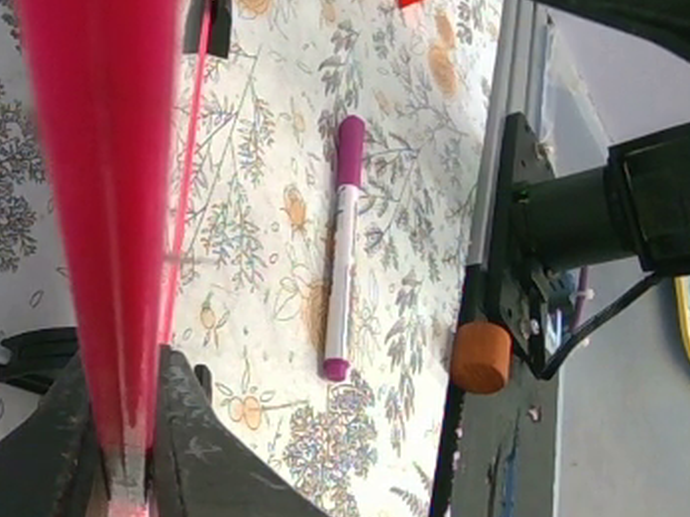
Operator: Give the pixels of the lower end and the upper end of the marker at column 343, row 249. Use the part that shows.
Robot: column 333, row 381 and column 353, row 115
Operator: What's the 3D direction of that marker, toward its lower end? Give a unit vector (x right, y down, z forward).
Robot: [-0.06, 0.86, -0.50]
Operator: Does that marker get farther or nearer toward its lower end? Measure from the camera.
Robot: Nearer.
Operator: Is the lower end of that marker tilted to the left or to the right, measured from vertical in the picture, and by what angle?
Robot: 4° left.
